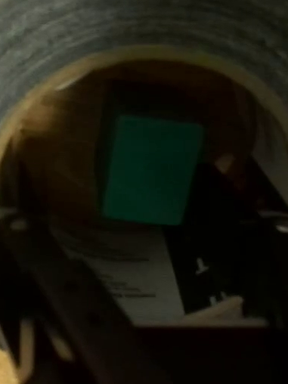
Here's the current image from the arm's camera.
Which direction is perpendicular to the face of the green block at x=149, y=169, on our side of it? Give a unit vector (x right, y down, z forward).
[0.10, 0.46, -0.88]

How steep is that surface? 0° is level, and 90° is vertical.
2°

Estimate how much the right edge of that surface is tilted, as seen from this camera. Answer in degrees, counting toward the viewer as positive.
-7

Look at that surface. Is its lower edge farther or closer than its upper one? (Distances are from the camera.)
farther

